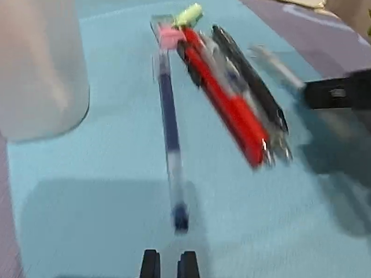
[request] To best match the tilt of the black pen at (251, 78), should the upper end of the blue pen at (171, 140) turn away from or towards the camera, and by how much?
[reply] turn it away from the camera by 1 deg
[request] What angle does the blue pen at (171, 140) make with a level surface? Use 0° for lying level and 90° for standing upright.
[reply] 0 deg
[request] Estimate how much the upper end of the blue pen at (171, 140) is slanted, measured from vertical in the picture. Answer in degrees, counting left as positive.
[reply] 6
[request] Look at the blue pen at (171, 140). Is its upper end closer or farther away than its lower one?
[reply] farther away
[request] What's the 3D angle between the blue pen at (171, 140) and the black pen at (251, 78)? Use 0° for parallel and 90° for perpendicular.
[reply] 8 deg
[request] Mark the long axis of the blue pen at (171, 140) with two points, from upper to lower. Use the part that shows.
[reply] (161, 49) and (182, 232)
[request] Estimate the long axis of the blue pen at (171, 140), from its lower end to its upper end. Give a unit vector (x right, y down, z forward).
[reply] x=-0.12, y=-0.78, z=0.62
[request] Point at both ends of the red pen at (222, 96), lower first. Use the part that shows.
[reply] (265, 161) and (175, 33)
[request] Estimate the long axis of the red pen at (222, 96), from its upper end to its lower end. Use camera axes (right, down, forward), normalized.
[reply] x=0.38, y=0.74, z=-0.56
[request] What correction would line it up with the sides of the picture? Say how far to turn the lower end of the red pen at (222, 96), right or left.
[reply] turn it left by 35 deg
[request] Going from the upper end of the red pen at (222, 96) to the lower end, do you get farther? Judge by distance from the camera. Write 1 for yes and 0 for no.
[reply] 0
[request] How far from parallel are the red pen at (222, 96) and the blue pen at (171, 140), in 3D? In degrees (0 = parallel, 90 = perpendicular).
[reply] 16 deg
